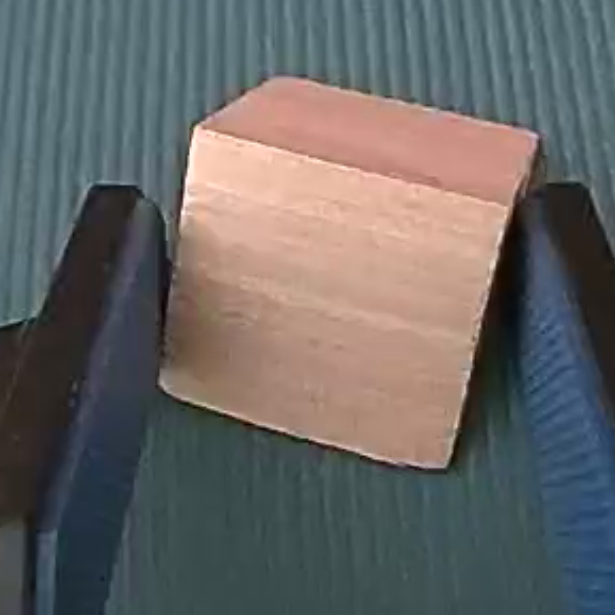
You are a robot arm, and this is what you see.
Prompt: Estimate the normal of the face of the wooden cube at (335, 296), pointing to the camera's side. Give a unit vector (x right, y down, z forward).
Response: x=-0.31, y=0.31, z=-0.90

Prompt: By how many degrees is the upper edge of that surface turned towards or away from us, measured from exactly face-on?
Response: towards by 18°

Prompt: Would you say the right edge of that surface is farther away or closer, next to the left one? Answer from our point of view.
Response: closer

